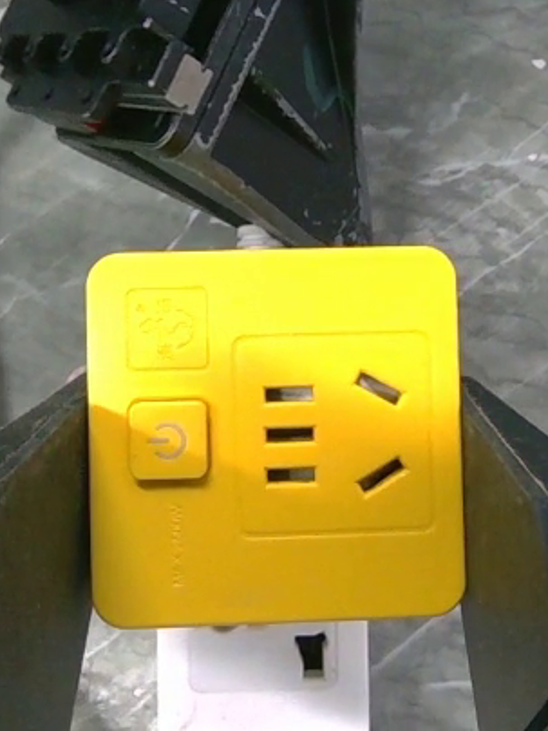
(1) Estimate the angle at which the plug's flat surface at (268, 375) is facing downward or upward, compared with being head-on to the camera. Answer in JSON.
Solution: {"direction": "down", "degrees": 7}
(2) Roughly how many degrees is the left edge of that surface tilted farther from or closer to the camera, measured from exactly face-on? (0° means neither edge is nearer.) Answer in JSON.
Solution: {"direction": "farther", "degrees": 2}
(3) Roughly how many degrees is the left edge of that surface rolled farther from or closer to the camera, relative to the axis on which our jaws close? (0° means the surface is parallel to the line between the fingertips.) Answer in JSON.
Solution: {"direction": "closer", "degrees": 2}
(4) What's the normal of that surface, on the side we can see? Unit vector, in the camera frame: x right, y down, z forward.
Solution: (-0.03, 0.11, -0.99)
